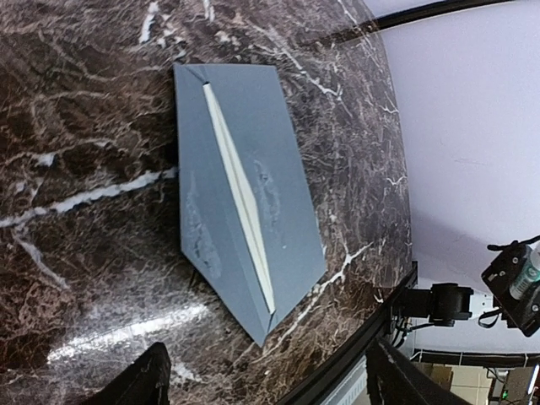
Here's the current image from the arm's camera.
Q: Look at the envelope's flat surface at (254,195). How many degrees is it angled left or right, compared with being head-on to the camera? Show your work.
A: Normal (right, down, forward): (0.76, -0.06, -0.65)
Result: 46 degrees right
